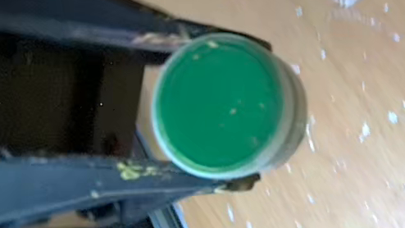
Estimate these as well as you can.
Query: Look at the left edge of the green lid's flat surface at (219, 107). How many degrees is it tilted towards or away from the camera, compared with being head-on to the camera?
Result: 14 degrees away from the camera
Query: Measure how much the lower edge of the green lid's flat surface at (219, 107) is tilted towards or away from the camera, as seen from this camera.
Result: 1 degree towards the camera
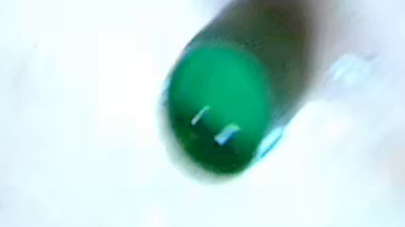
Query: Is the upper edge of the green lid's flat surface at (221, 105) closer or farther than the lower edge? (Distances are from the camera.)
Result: closer
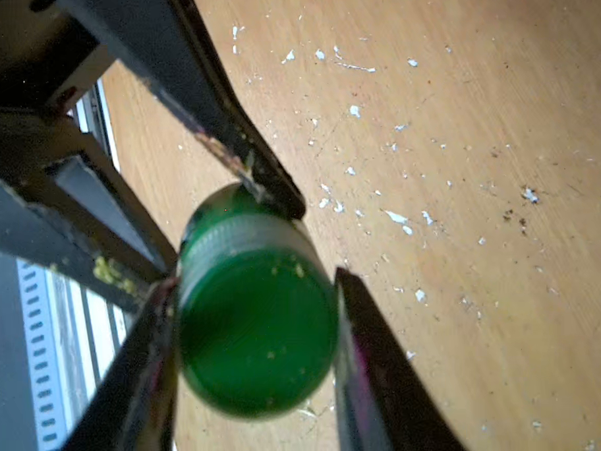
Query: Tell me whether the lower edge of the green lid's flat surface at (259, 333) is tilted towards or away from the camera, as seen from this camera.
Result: away from the camera
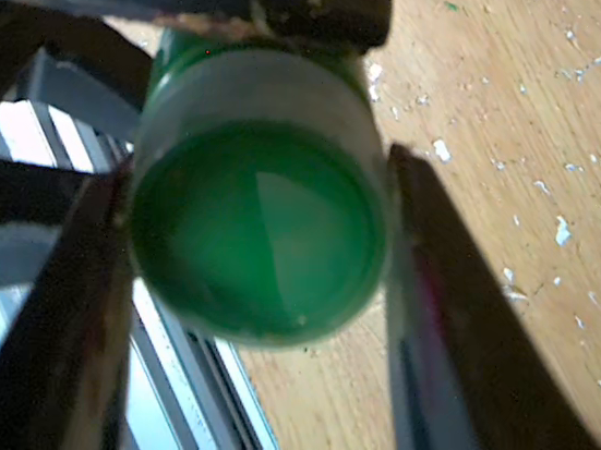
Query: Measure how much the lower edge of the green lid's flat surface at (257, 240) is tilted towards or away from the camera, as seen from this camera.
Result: 37 degrees away from the camera
